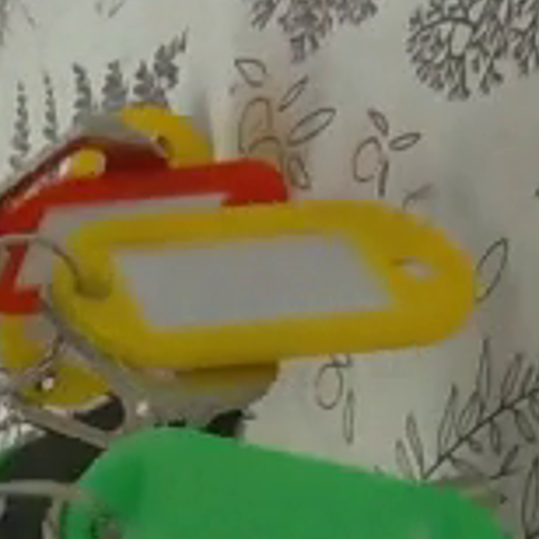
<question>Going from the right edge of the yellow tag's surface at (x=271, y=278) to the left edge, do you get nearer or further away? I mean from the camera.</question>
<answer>nearer</answer>
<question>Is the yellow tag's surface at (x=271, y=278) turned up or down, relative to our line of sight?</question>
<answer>up</answer>
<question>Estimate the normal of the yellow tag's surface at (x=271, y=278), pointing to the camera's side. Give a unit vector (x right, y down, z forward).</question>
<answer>[0.25, -0.74, -0.62]</answer>
